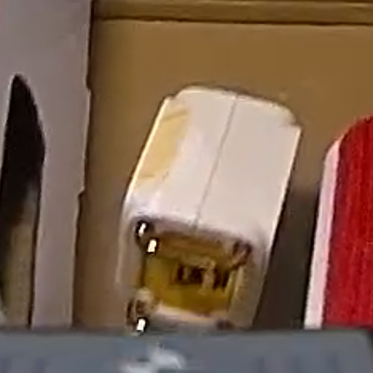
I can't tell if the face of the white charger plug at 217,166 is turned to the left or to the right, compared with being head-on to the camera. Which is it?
Right

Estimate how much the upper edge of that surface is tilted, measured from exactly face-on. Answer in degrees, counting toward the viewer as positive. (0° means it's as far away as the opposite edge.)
-43

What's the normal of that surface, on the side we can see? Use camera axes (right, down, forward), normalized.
x=0.11, y=-0.66, z=-0.74

